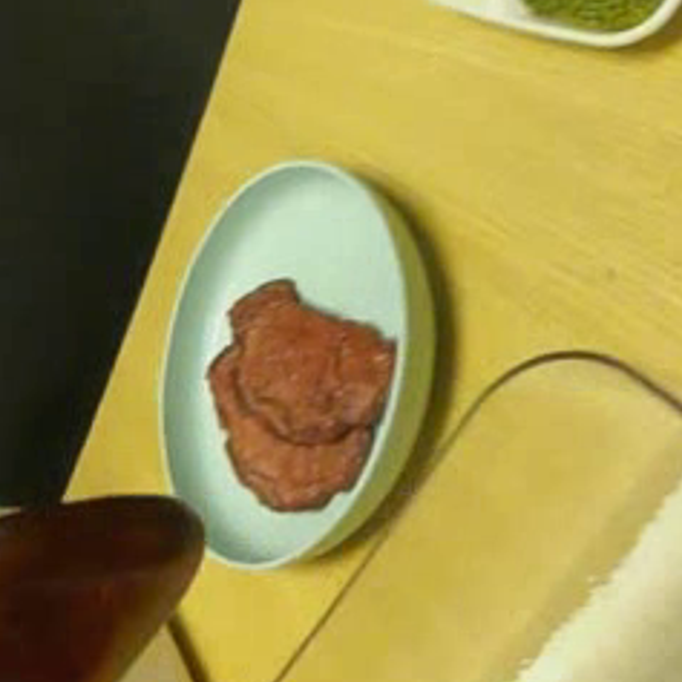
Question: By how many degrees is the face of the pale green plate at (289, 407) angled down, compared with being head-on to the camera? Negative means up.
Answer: -9

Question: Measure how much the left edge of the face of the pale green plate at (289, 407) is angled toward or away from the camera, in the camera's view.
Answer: 54° away

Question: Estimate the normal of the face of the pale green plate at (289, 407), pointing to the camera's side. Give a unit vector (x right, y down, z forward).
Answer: x=-0.78, y=-0.13, z=-0.62

